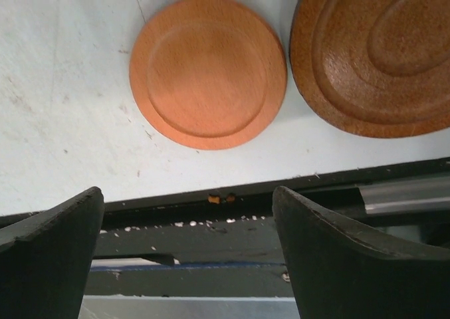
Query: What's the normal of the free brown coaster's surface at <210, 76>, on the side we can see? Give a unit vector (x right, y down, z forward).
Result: (-0.08, 0.60, -0.79)
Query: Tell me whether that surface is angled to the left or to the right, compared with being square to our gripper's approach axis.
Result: left
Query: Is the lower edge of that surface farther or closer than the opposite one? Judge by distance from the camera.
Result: farther
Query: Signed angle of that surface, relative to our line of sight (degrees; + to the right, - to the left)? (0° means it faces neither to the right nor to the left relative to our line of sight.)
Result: -7
